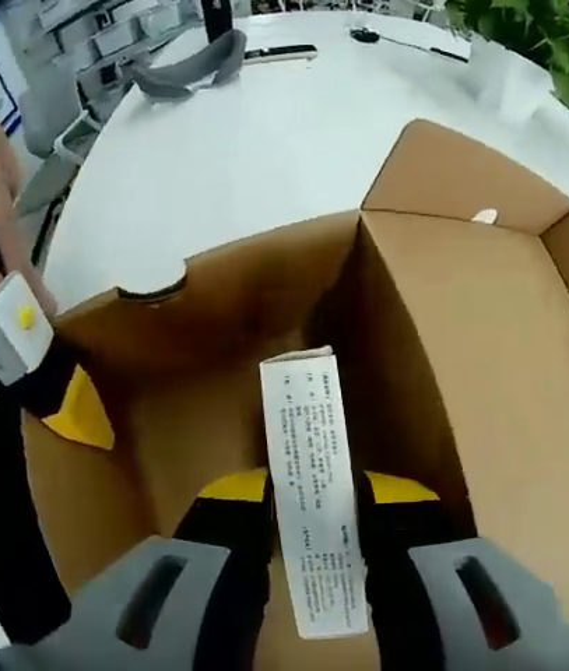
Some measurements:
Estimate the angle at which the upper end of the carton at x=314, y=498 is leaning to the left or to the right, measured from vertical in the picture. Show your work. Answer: Ends: upper x=290, y=352; lower x=340, y=638
Result: 10 degrees left
